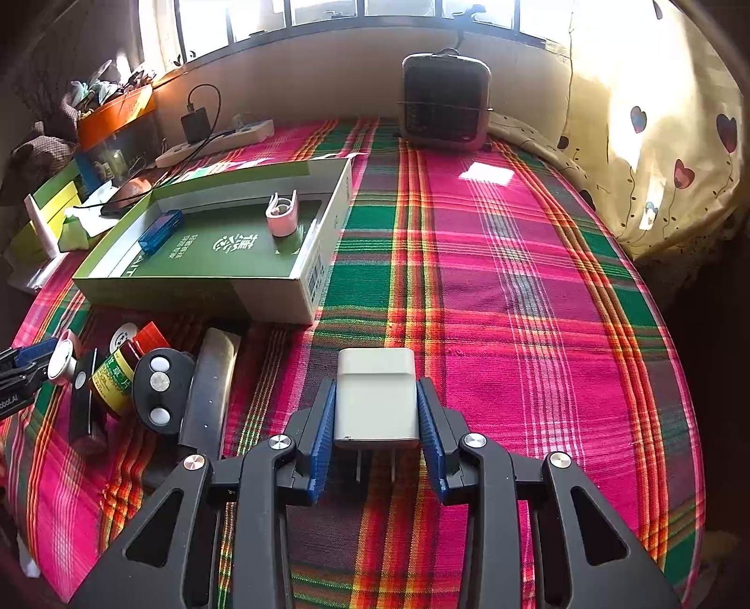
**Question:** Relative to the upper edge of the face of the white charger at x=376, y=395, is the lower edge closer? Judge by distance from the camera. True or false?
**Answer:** True.

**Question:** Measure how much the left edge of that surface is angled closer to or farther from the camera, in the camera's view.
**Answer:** 2° farther from the camera.

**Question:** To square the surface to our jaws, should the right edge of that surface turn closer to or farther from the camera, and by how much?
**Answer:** Turn it 3° farther from the camera.

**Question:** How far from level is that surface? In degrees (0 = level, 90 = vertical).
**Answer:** 5°.

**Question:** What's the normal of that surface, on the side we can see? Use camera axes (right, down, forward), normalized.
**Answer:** x=-0.04, y=-0.59, z=-0.81

